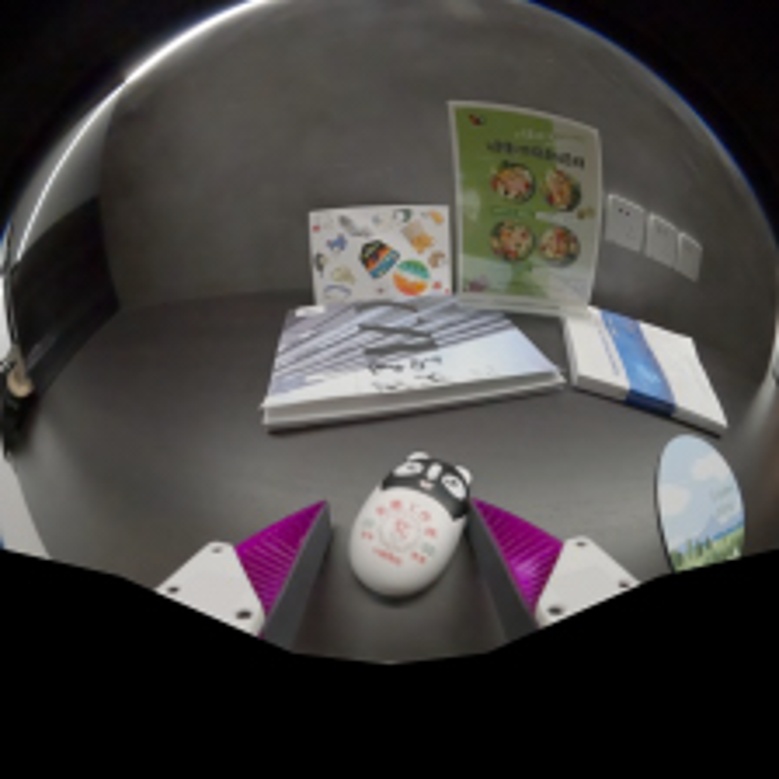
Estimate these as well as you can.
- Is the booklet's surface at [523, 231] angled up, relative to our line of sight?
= No
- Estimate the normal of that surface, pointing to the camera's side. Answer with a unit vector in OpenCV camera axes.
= x=-0.16, y=0.63, z=-0.76
